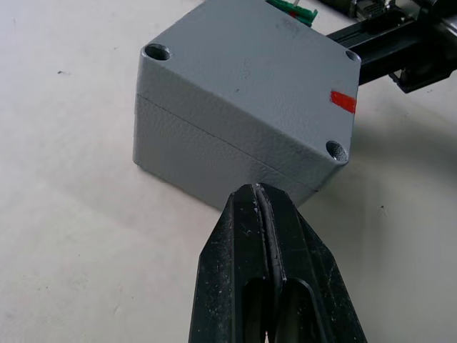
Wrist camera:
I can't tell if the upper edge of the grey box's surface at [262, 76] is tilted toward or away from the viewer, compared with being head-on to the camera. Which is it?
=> Away.
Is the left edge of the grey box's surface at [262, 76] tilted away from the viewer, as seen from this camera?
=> No.
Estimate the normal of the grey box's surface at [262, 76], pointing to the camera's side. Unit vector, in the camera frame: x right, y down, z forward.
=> (0.32, -0.54, -0.78)
